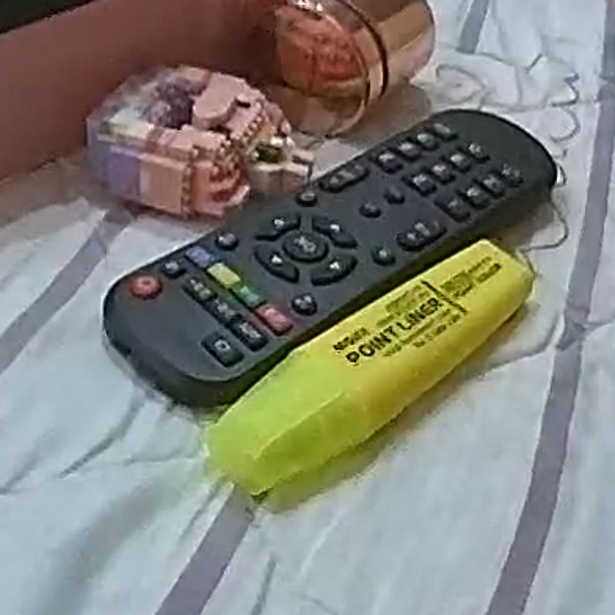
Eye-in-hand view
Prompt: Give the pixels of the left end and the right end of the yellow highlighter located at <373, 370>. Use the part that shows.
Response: <218, 479> and <523, 256>

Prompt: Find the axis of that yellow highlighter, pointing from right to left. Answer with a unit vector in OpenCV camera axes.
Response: (-0.68, 0.43, -0.59)

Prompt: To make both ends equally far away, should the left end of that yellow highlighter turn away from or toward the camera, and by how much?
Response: Turn it 39 degrees away from the camera

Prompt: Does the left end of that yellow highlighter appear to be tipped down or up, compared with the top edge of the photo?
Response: Down

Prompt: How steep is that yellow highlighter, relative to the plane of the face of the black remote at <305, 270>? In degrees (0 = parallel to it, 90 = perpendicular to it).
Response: 2 degrees

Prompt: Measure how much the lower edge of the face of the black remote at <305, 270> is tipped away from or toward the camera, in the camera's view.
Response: 48 degrees toward

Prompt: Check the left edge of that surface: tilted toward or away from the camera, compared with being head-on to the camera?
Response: Toward

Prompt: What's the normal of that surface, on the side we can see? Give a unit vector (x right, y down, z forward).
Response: (0.10, -0.71, -0.69)

